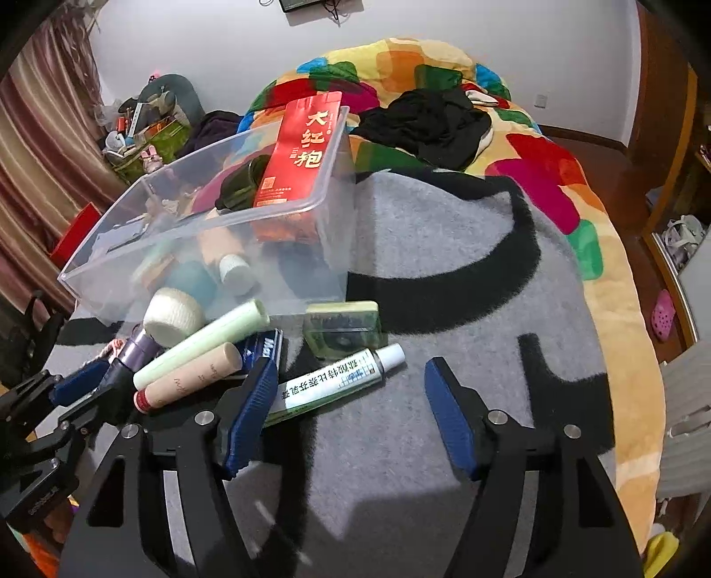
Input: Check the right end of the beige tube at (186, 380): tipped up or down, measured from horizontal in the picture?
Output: Up.
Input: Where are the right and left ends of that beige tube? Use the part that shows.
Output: (239, 352) and (136, 407)
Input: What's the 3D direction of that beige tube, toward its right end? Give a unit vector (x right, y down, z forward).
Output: x=0.88, y=-0.47, z=0.03
